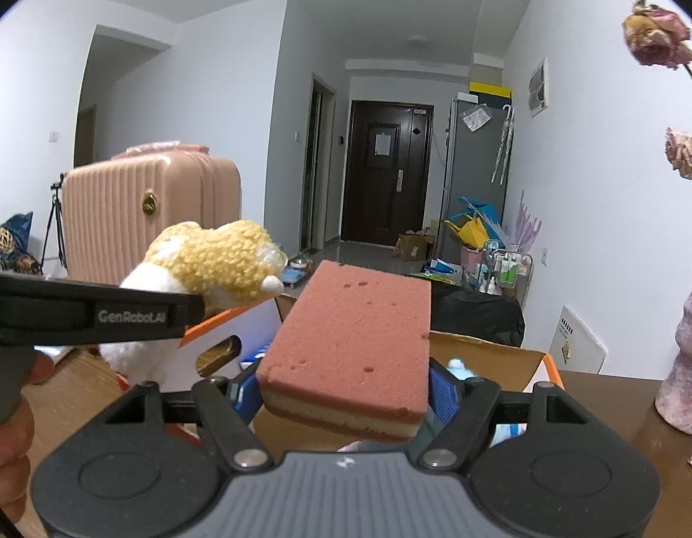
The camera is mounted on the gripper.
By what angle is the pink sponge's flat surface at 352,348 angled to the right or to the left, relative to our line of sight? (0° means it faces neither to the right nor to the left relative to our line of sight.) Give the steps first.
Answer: Normal (right, down, forward): (0.09, -0.85, -0.53)
Result: to the right by 8 degrees
